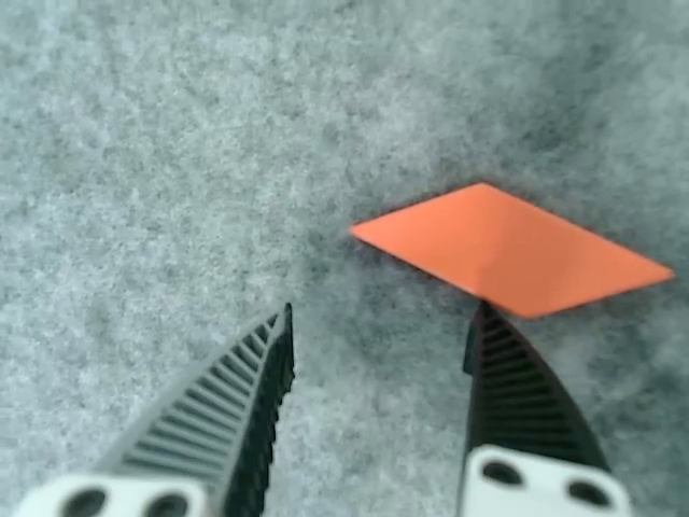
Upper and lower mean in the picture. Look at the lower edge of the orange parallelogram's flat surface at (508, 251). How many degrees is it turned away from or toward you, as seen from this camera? Away by 2 degrees.
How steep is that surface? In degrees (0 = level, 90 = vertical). 3 degrees.
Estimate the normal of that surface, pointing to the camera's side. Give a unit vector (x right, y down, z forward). [-0.14, 0.05, -0.99]
